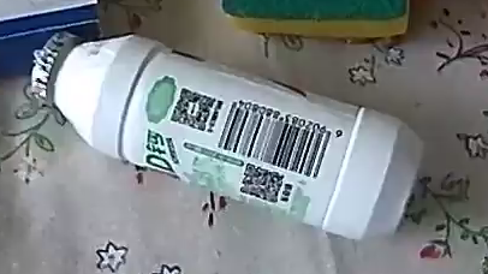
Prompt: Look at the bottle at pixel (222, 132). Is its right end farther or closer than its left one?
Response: Closer

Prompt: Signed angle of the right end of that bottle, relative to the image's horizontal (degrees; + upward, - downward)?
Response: -19

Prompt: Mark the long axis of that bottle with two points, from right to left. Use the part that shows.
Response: (413, 196) and (33, 63)

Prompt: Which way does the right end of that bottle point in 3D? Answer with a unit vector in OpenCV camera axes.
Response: [0.94, 0.33, -0.10]

